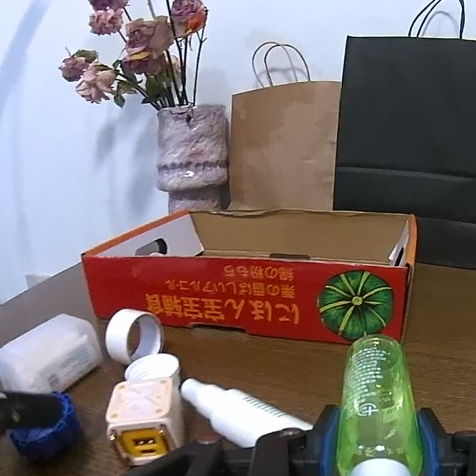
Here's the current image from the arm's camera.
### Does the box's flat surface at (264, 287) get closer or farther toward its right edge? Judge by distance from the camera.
Closer.

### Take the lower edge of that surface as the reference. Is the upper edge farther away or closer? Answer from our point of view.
Closer.

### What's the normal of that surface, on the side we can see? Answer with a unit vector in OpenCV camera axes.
x=-0.41, y=0.29, z=-0.86

